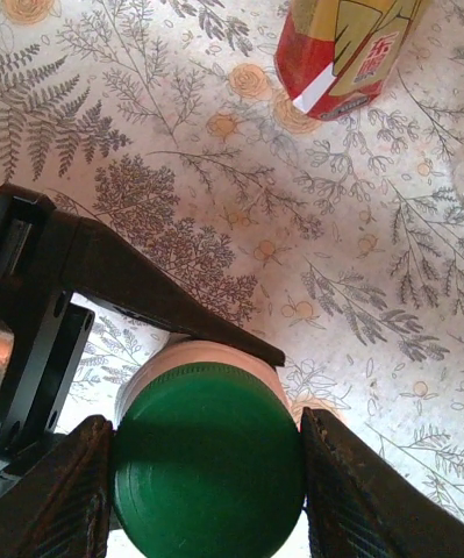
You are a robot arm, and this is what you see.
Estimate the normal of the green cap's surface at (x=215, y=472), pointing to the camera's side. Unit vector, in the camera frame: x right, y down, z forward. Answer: [0.12, -0.16, -0.98]
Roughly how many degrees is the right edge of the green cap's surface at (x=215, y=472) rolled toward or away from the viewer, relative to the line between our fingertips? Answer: 4° away
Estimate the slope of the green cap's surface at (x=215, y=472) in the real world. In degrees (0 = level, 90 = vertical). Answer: 2°
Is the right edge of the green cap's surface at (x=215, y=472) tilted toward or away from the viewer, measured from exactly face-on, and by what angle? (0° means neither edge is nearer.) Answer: 5° away
